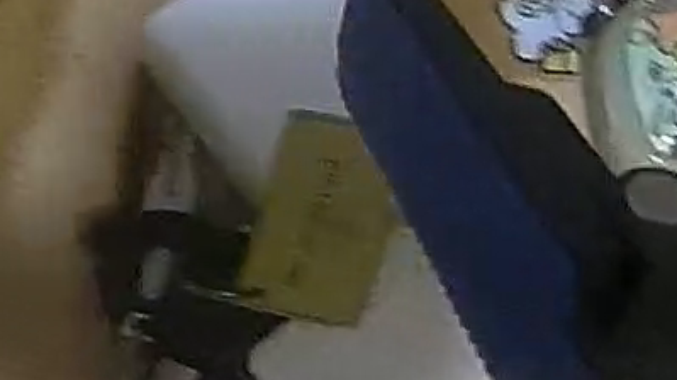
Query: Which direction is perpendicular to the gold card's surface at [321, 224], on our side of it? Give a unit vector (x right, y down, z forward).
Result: [0.09, 0.29, -0.95]
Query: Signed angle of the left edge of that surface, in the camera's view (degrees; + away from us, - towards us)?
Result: -5
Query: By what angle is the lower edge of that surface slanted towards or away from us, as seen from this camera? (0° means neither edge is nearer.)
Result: Away by 19°.
